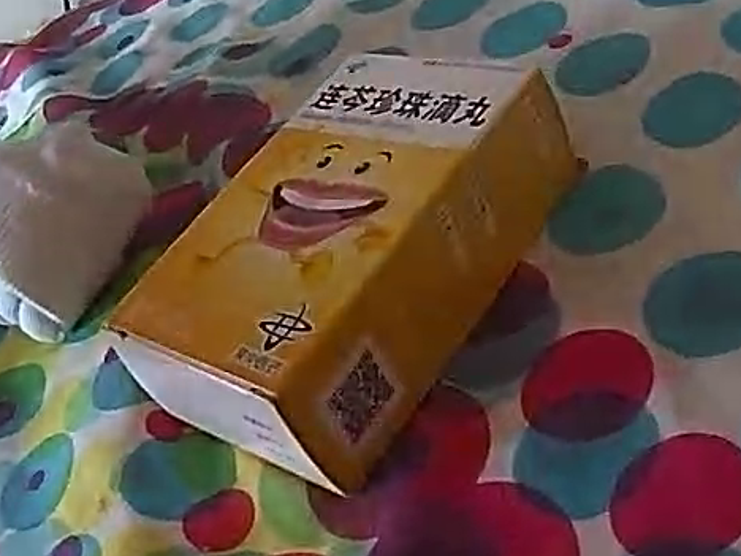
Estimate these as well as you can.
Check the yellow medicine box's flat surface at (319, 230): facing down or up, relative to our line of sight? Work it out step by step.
Normal (right, down, forward): x=-0.37, y=-0.68, z=-0.63
Result: Up
